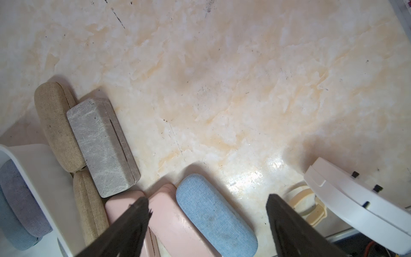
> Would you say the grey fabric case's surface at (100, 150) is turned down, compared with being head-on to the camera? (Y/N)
Y
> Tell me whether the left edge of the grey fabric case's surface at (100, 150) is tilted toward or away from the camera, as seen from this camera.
Away.
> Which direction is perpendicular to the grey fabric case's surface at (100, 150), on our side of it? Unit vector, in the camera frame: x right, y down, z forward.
x=-0.18, y=0.11, z=-0.98
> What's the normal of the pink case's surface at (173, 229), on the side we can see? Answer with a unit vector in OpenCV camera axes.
x=-0.14, y=0.11, z=-0.98
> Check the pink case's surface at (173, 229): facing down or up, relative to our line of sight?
Down.
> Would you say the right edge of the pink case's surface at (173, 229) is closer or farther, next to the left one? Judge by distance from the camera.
Closer.
